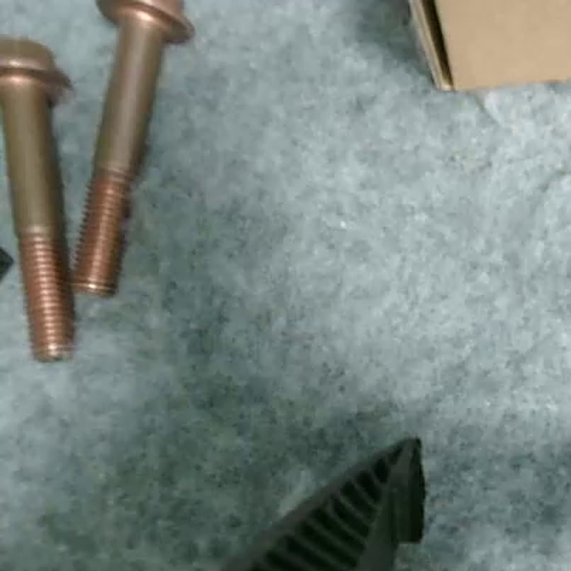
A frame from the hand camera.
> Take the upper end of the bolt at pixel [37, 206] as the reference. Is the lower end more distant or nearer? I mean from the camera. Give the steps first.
Ends: lower [55, 360]; upper [21, 39]
Axis, upper to lower (right, down, forward): x=0.13, y=0.97, z=-0.19
Result: Nearer
